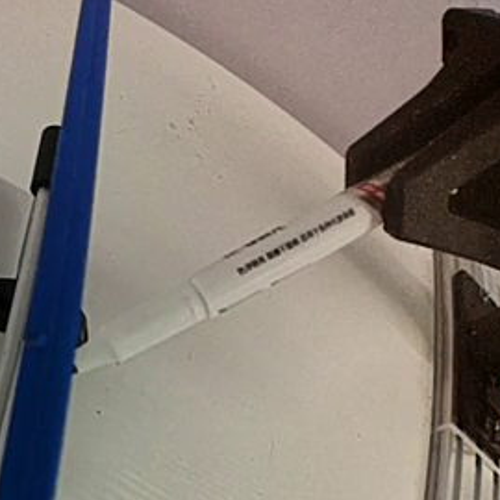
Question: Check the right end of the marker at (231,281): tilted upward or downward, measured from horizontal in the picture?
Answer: Upward.

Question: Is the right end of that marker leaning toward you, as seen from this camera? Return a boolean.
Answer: False

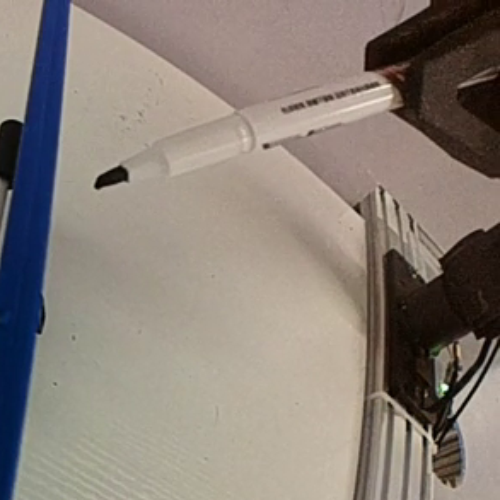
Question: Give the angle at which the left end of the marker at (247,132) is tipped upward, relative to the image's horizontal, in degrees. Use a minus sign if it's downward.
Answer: -18

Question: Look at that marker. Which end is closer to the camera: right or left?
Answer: The left end.

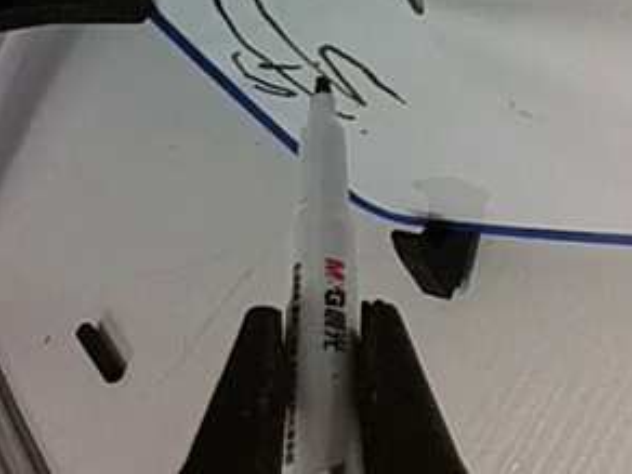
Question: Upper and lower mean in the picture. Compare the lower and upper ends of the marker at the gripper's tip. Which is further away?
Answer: The upper end.

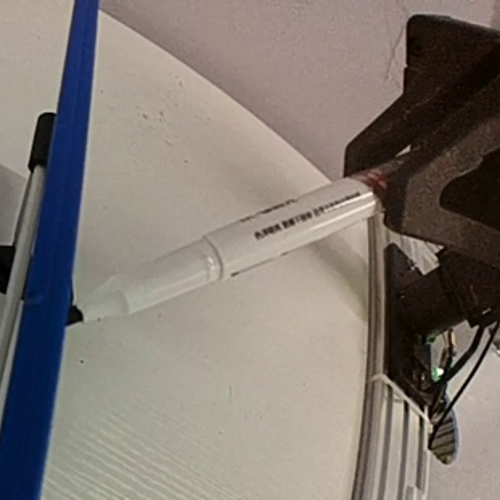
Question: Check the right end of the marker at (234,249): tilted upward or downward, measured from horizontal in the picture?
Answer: Upward.

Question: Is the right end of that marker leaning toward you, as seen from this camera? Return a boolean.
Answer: False

